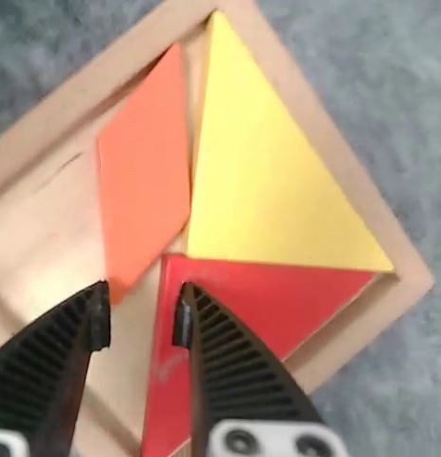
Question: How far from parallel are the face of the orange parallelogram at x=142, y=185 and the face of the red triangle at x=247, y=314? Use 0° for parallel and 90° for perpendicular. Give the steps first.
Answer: Normal (right, down, forward): (0.28, 0.10, -0.96)
Other normal: (0.32, 0.11, -0.94)
Result: 3°

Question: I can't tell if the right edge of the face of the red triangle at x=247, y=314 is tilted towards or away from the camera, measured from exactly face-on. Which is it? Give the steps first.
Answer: Normal (right, down, forward): (0.32, 0.11, -0.94)
Result: Away from the camera

